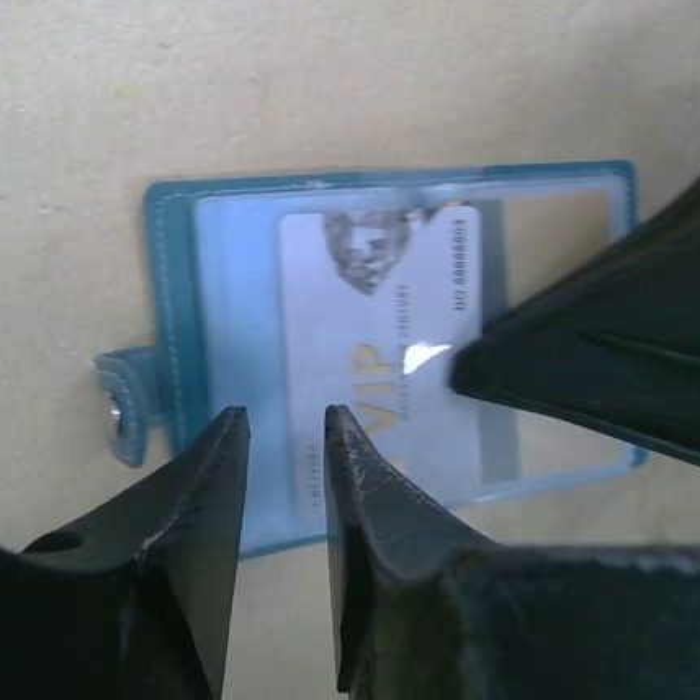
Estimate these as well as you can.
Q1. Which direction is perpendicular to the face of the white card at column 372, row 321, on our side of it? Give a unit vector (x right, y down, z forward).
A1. [0.35, 0.20, -0.91]

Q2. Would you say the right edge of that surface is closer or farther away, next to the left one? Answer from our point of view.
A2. farther away

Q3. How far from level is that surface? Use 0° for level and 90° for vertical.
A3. 4 deg

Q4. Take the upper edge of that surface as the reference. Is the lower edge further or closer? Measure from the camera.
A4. further

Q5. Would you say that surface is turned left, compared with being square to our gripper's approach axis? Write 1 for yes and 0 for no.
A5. 0

